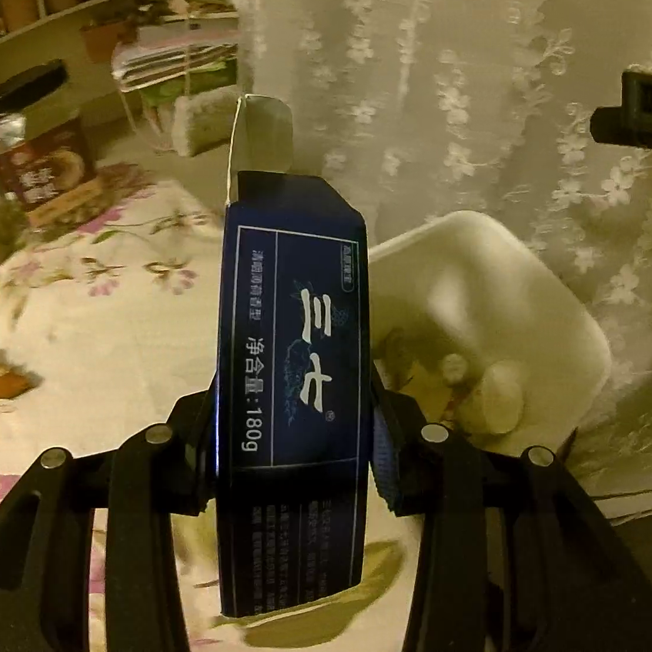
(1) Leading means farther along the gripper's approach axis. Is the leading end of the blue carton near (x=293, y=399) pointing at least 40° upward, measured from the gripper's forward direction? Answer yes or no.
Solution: yes
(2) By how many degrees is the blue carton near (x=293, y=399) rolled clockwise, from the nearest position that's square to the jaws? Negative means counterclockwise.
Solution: 1
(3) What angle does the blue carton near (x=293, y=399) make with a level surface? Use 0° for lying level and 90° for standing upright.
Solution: 27°
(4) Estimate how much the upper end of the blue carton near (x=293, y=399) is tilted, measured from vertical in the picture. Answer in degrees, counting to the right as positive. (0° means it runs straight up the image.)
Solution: 1
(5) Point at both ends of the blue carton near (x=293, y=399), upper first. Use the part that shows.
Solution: (x=296, y=171) and (x=290, y=620)
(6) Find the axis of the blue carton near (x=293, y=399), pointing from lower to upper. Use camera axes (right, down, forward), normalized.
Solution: [0.00, -1.00, 0.06]
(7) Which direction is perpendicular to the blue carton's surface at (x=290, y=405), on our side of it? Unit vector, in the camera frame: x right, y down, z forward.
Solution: [0.36, -0.06, -0.93]
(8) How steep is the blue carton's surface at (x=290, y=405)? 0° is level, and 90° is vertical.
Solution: 31°
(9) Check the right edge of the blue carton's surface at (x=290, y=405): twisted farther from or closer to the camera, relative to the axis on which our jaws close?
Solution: farther from the camera
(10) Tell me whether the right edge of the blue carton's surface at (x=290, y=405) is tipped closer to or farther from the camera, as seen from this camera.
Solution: farther from the camera
